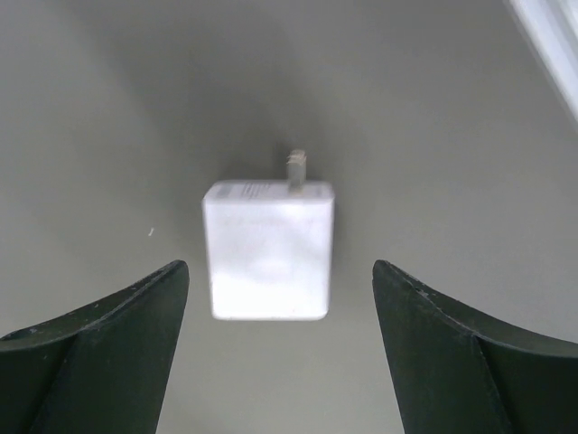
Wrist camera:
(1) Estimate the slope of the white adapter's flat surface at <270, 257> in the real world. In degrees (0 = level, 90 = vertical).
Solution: 3 degrees.
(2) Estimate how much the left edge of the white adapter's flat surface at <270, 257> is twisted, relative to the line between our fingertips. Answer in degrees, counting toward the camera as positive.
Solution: -3
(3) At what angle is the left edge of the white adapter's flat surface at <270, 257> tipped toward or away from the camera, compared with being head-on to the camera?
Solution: Away by 6 degrees.
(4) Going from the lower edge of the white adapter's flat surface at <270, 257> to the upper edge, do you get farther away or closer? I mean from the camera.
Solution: Closer.
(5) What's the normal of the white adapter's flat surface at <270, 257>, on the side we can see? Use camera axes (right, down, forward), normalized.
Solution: x=-0.05, y=0.31, z=-0.95
